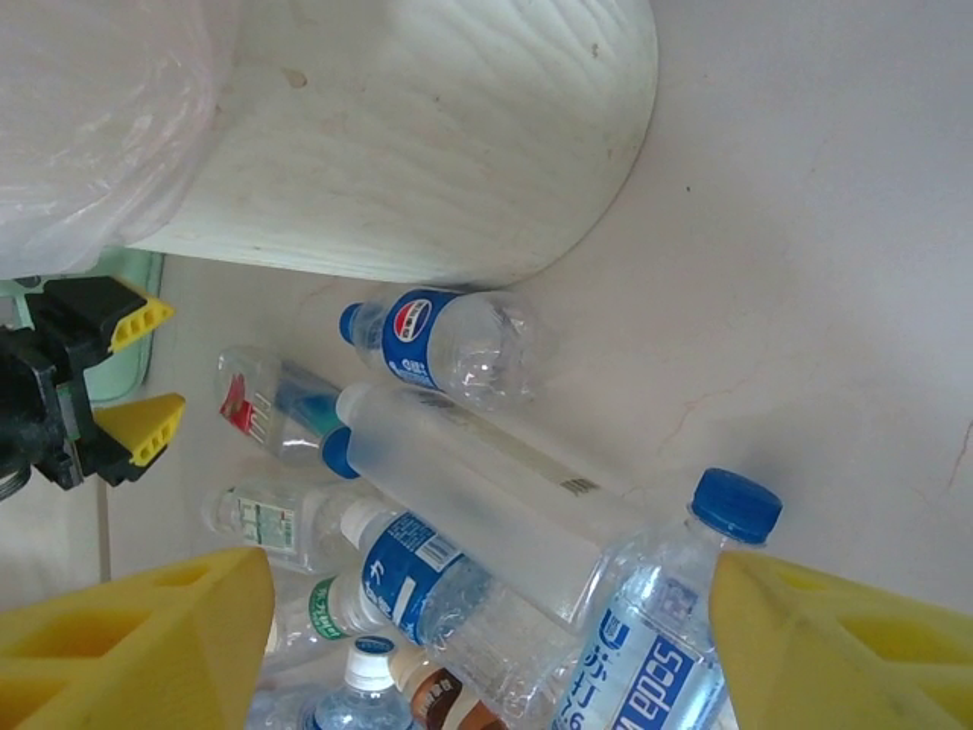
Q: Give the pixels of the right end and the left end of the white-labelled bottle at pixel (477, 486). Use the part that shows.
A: (620, 582) and (341, 395)
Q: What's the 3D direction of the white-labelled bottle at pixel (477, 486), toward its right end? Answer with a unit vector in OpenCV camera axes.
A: x=0.73, y=0.37, z=-0.57
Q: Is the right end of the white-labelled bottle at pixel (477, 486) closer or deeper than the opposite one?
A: Closer.
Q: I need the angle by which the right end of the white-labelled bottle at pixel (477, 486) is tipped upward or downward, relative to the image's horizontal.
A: Downward by 34°.
